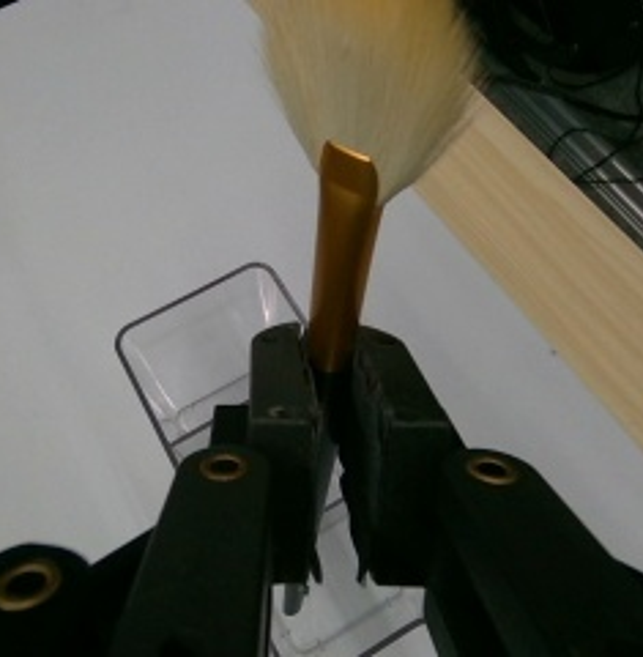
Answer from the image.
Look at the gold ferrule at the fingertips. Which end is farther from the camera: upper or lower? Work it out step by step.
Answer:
Ends: lower (329, 369); upper (358, 146)
Axis, upper to lower (right, down, forward): x=-0.10, y=0.85, z=0.52
Result: the lower end
